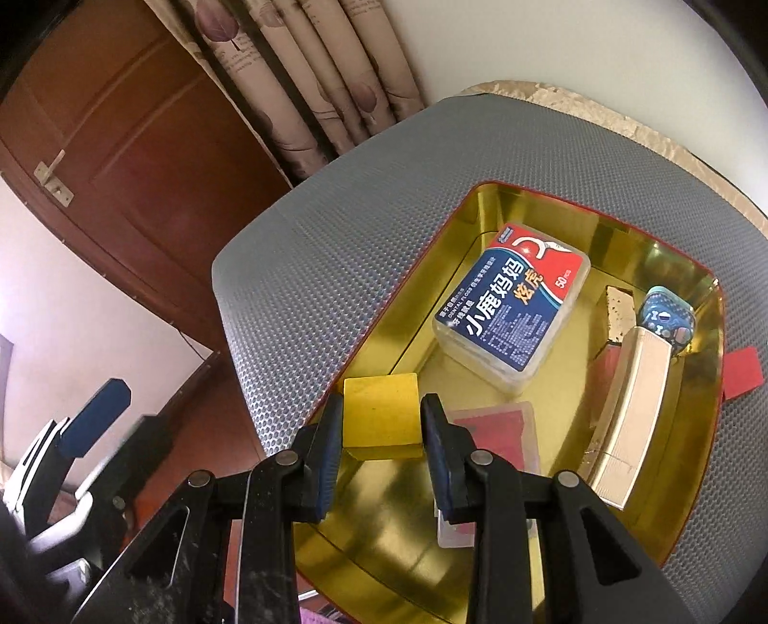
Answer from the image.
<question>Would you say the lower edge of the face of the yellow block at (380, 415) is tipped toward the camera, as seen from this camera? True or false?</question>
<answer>true</answer>
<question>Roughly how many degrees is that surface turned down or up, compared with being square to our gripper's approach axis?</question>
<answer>up by 44 degrees</answer>
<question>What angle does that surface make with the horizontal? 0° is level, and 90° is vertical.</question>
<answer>9 degrees</answer>
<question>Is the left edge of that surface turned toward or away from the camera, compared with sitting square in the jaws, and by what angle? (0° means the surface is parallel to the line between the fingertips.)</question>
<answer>away by 12 degrees</answer>
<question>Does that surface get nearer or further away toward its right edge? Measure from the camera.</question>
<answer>nearer</answer>
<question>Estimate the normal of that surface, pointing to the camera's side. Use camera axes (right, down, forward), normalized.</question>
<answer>[-0.19, -0.53, -0.83]</answer>
